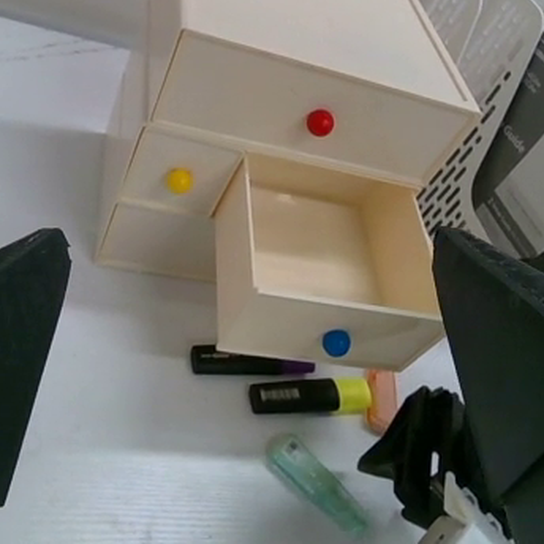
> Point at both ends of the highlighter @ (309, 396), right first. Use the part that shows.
(371, 394) and (249, 398)
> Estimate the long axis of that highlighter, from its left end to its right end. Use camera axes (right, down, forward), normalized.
[0.91, 0.05, 0.40]
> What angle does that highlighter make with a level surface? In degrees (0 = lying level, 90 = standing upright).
2°
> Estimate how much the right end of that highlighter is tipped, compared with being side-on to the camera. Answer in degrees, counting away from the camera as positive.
28
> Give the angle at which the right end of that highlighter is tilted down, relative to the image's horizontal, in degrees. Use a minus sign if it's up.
-2
